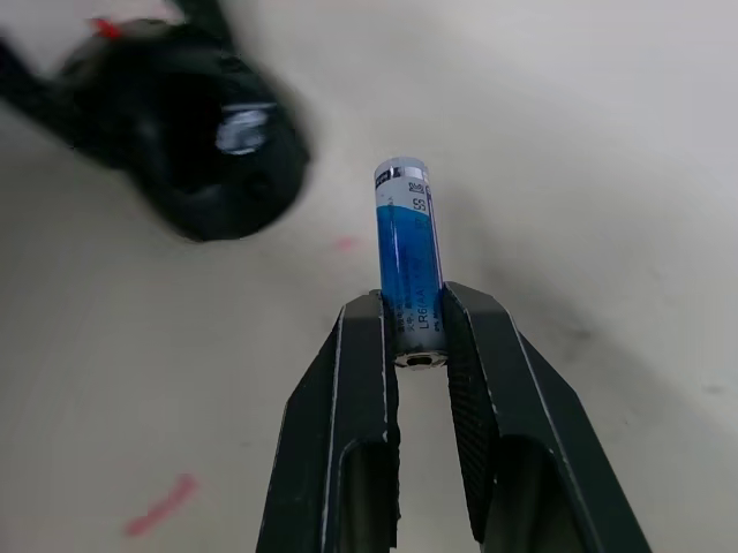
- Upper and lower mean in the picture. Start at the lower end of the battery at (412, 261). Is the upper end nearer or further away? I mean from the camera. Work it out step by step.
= Ends: upper (399, 157); lower (424, 365)
Axis, lower to upper (right, down, forward): x=-0.06, y=-0.88, z=0.47
Result: Further away.
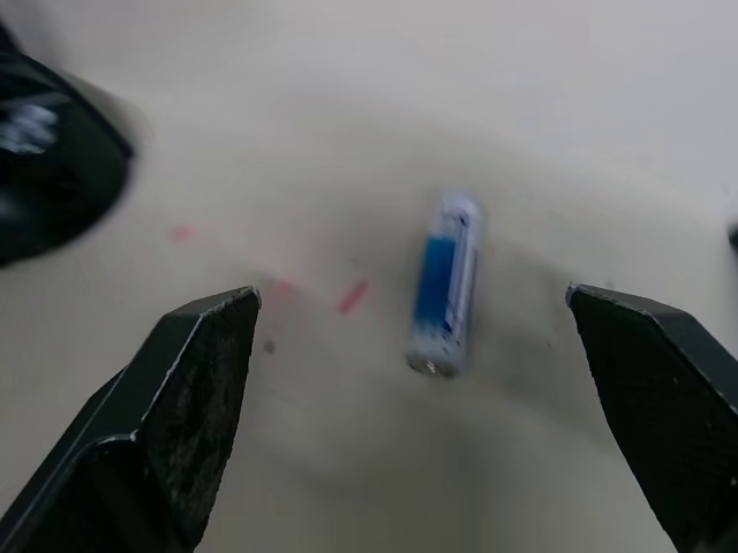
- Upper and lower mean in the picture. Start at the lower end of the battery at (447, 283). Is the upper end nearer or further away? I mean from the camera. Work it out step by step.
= Ends: upper (461, 191); lower (433, 375)
Axis, lower to upper (right, down, forward): x=0.22, y=-0.82, z=0.53
Result: Further away.
